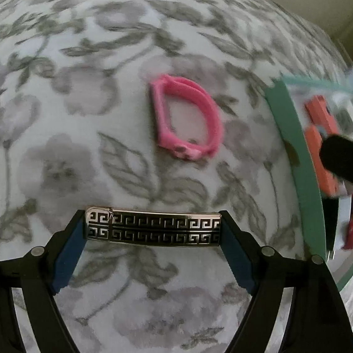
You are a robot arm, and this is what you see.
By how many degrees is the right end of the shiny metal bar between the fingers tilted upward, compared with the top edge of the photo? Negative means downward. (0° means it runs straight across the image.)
-5

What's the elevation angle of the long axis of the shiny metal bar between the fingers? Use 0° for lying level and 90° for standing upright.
5 degrees

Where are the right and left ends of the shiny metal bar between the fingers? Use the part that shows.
(221, 232) and (83, 220)

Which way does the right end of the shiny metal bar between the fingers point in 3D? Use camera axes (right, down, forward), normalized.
x=0.99, y=0.09, z=0.12

